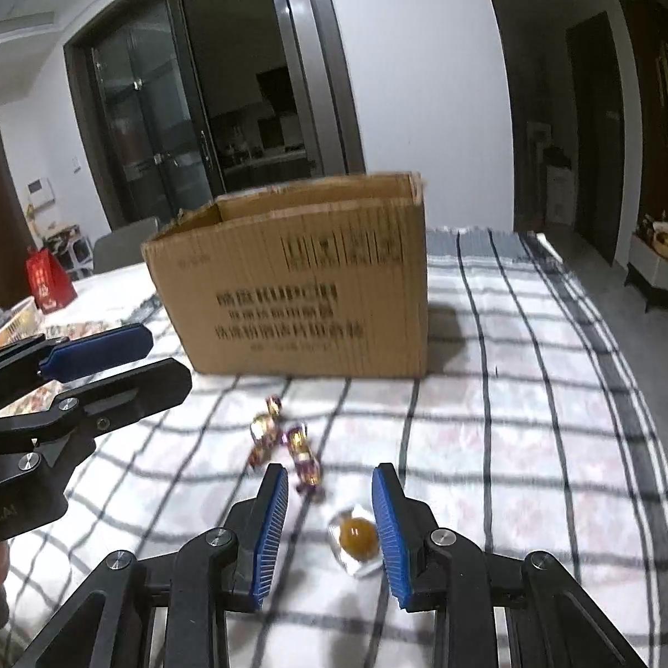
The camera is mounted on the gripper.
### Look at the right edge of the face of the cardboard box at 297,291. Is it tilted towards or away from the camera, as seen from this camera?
Towards.

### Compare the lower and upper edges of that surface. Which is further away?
Lower.

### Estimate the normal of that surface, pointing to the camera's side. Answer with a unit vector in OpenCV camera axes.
[-0.21, 0.59, -0.78]

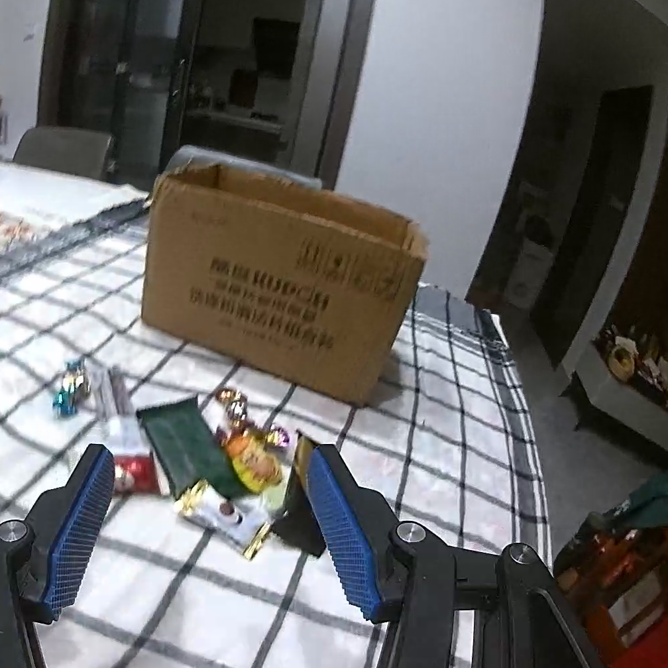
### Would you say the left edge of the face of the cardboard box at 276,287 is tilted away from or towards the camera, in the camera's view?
Away.

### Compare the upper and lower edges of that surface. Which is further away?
Lower.

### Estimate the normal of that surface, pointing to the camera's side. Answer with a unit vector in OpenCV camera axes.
[-0.17, 0.46, -0.87]

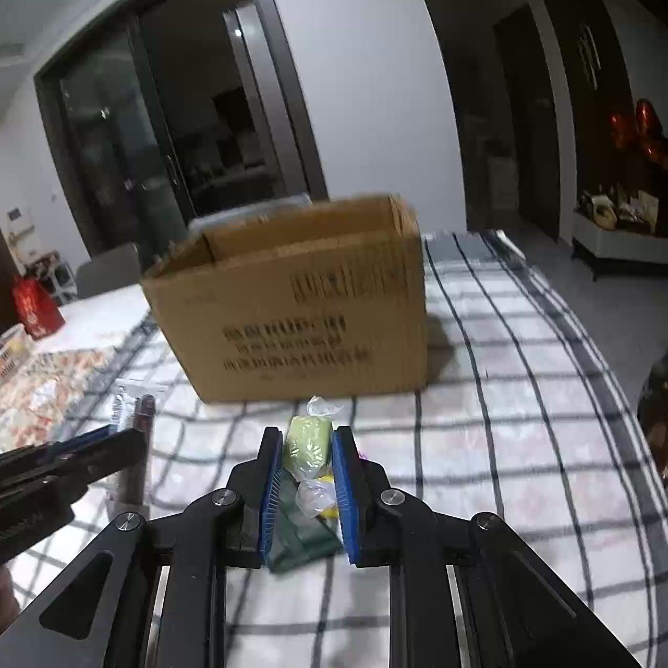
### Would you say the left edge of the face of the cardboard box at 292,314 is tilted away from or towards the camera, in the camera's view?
Away.

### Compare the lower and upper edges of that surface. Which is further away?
Lower.

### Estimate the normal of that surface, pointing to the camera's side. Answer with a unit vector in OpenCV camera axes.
[-0.08, 0.60, -0.80]

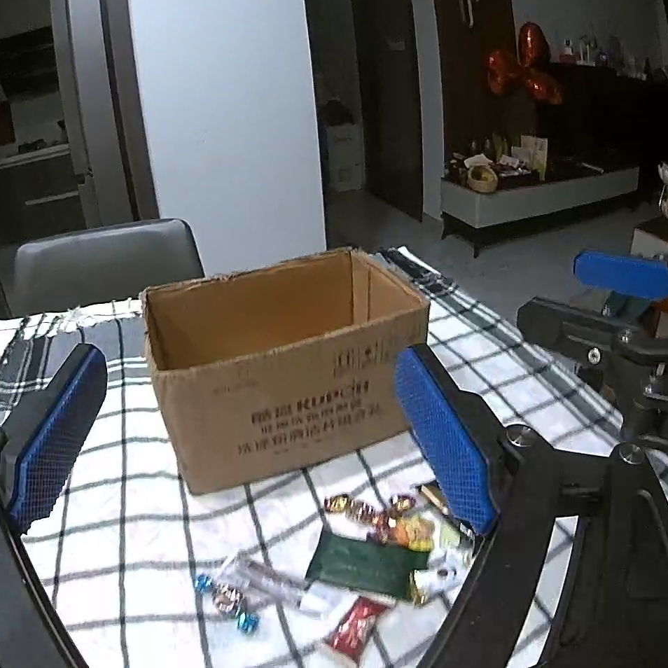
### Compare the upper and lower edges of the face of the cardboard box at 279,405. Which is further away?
Lower.

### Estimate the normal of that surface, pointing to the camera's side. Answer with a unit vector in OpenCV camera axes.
[0.41, 0.52, -0.75]

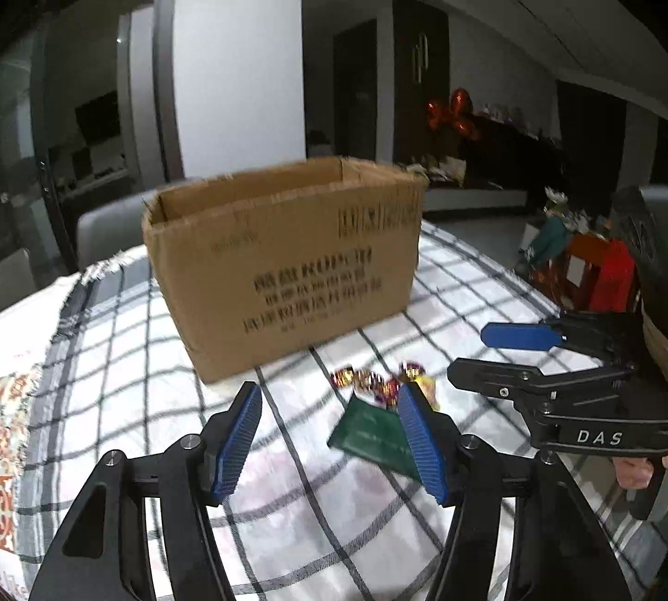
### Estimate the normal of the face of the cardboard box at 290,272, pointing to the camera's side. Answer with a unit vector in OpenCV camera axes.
[0.48, 0.53, -0.70]

